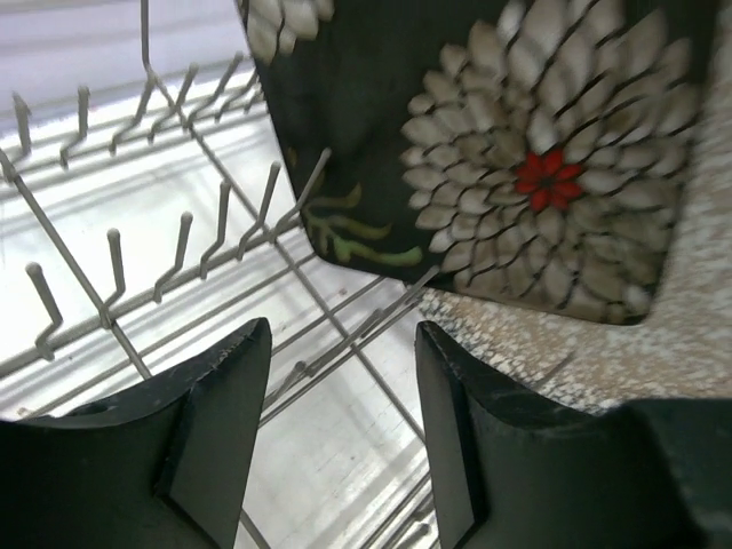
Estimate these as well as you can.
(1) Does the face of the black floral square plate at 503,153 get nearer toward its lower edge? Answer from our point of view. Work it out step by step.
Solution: Normal (right, down, forward): x=-0.46, y=0.61, z=-0.64
Result: no
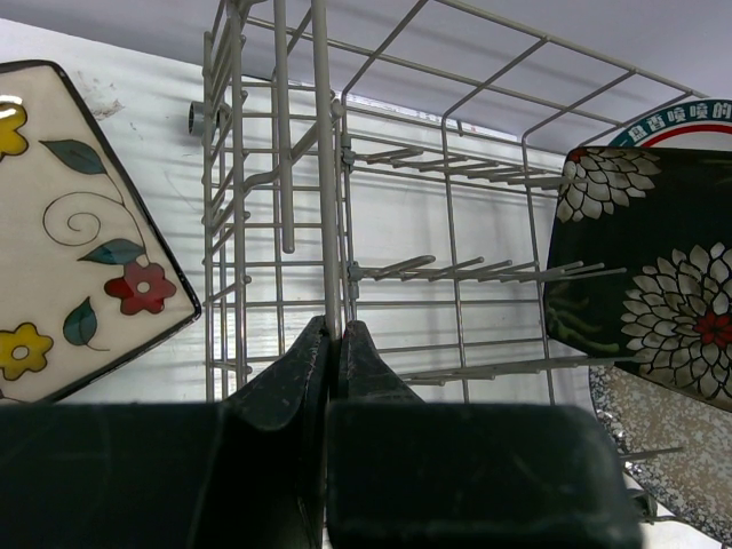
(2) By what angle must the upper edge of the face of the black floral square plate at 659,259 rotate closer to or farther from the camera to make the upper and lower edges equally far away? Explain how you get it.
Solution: Normal (right, down, forward): x=-0.81, y=0.12, z=-0.57
Result: turn it farther from the camera by 6 deg
